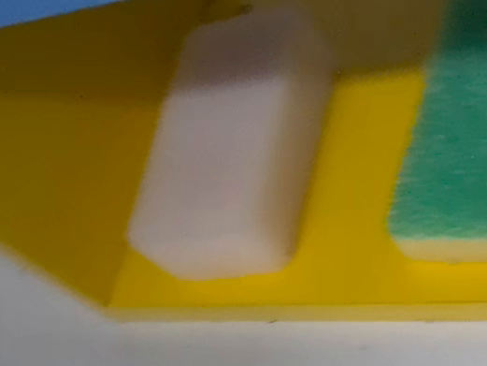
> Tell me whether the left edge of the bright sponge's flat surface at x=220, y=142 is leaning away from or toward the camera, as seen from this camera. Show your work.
Normal (right, down, forward): (-0.63, -0.57, -0.53)
Result: away
